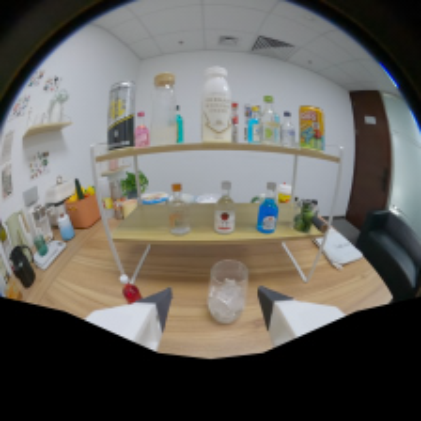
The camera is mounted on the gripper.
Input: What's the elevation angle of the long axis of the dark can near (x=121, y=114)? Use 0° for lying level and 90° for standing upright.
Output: 88 degrees
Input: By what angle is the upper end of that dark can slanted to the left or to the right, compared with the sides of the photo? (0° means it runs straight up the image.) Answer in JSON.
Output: {"direction": "right", "degrees": 4}
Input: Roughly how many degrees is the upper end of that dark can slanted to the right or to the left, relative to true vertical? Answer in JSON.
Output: {"direction": "right", "degrees": 2}
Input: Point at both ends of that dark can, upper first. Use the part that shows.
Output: (x=125, y=82) and (x=120, y=147)
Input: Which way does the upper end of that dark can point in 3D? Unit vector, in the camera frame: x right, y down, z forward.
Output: [0.02, -0.92, -0.38]
